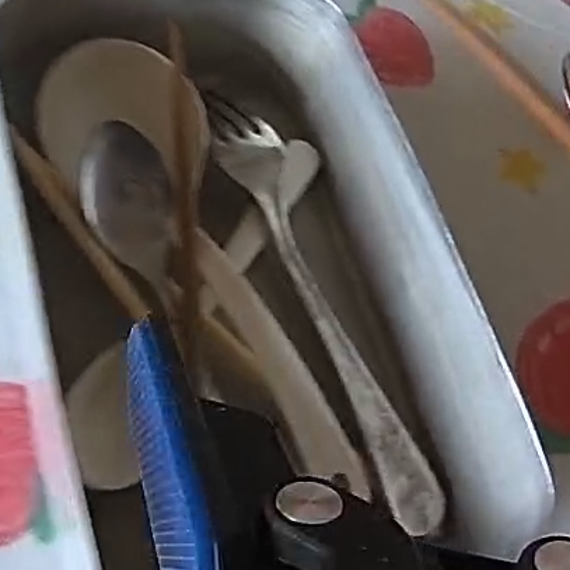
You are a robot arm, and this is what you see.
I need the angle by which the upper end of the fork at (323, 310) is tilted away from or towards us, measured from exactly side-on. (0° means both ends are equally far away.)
Away by 14°

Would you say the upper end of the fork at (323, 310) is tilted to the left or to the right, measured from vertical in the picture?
Left

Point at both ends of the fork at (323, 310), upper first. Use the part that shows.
(210, 89) and (426, 534)

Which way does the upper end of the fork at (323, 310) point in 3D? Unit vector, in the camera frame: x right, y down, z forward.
x=-0.43, y=-0.86, z=0.27

